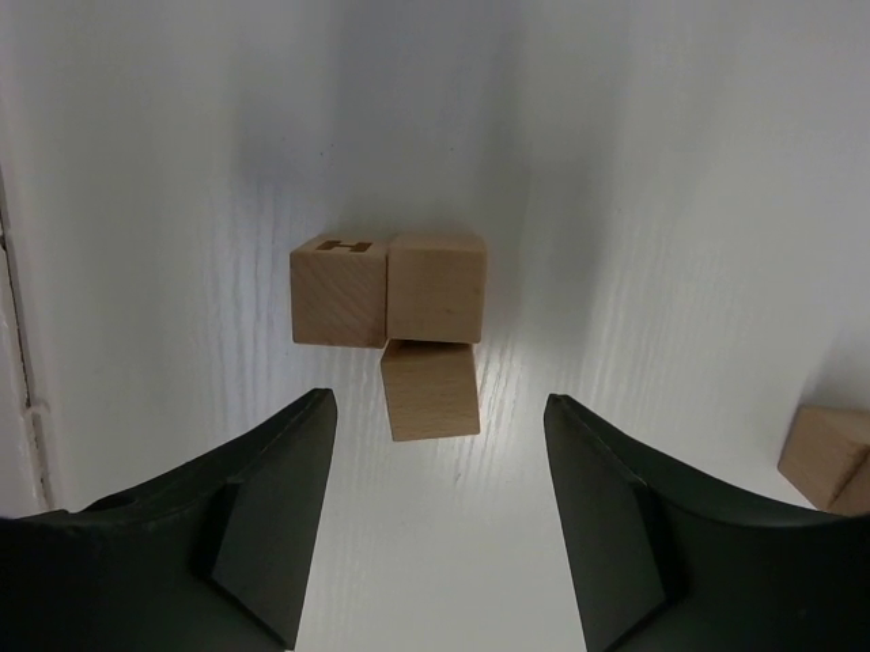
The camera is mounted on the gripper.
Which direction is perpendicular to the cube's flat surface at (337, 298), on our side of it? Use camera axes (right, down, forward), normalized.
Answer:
(-0.04, 0.29, -0.96)
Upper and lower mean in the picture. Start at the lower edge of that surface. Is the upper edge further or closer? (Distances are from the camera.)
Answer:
closer
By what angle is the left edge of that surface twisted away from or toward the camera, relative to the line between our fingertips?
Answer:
away from the camera by 2 degrees
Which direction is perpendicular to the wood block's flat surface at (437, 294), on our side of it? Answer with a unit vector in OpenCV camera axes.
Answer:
(-0.04, 0.30, -0.95)
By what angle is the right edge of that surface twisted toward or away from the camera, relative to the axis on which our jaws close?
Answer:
toward the camera by 2 degrees
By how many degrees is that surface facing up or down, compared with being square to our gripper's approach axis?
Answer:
up by 31 degrees
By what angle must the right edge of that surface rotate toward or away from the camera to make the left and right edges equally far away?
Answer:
turn it away from the camera by 2 degrees
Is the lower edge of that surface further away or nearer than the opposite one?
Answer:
further away
